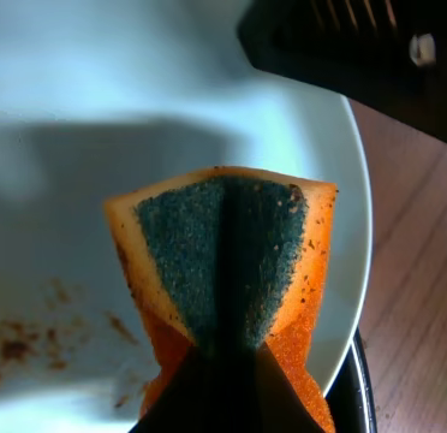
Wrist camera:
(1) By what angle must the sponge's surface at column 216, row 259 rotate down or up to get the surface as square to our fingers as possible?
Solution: Turn it 35° down
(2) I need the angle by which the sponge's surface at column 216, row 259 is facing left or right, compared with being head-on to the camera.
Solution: 3° left
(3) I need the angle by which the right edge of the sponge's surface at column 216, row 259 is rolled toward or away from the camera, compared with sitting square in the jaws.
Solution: 2° toward the camera
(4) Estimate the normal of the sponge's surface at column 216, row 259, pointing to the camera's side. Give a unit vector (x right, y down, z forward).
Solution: (-0.04, -0.16, -0.99)
